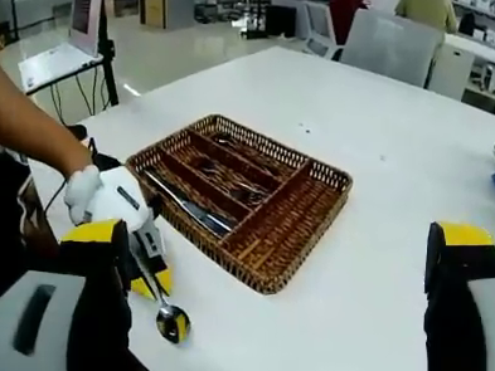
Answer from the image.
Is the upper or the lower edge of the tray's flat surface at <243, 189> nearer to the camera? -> The lower edge.
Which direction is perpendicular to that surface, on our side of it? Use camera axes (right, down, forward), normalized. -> [0.02, -0.69, -0.72]
